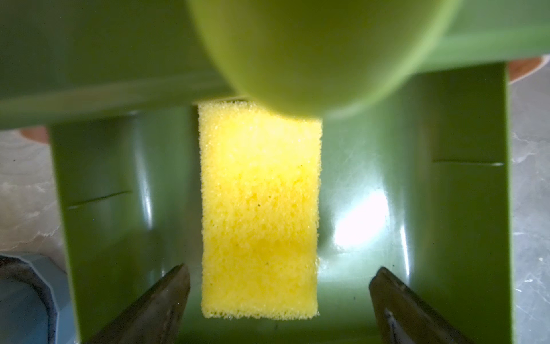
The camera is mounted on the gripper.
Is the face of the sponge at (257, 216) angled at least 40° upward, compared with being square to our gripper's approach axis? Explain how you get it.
Normal (right, down, forward): [-0.05, 0.01, -1.00]
Fingers: [0.01, -0.47, 0.88]
Result: no

